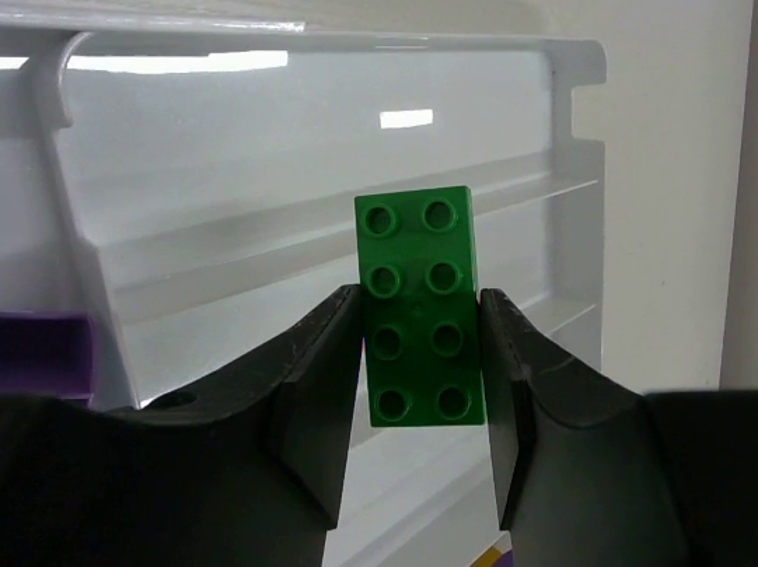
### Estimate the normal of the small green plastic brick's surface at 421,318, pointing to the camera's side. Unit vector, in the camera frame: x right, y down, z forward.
x=-0.22, y=0.03, z=-0.97

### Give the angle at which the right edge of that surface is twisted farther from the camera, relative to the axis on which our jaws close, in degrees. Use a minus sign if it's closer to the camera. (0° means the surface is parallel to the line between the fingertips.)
-5

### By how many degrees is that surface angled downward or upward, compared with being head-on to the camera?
Downward by 5 deg

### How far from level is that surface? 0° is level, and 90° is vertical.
53 deg

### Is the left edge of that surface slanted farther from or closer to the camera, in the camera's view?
Farther from the camera

